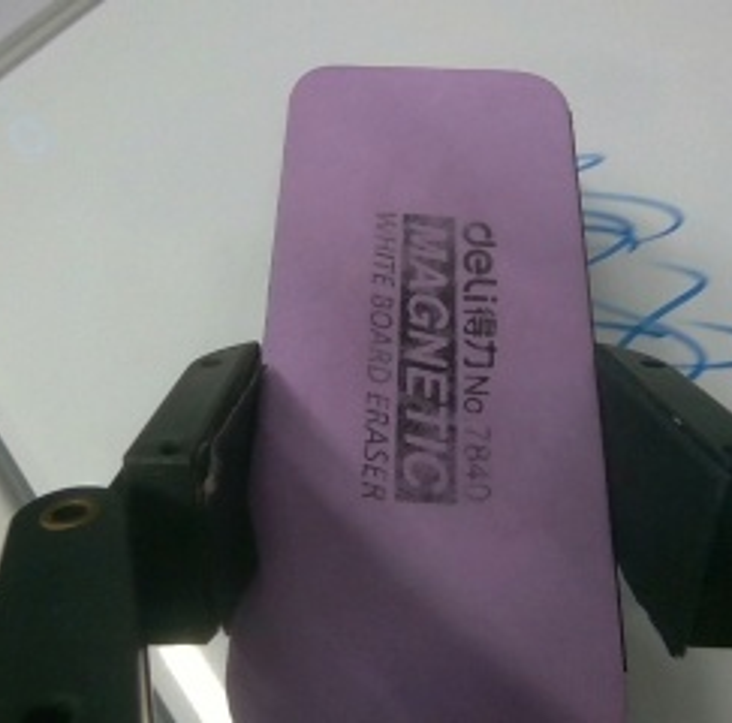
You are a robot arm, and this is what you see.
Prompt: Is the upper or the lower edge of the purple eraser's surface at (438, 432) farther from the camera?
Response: Upper.

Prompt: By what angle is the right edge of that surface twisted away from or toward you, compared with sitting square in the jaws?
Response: 3 deg toward.

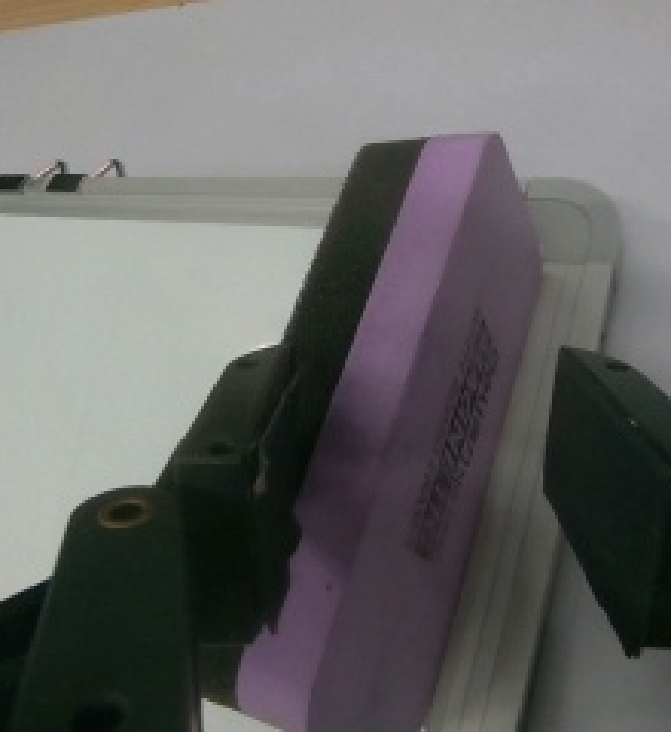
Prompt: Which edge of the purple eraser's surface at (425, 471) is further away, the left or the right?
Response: Right.

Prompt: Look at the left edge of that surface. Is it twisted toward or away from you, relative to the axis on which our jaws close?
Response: Toward.

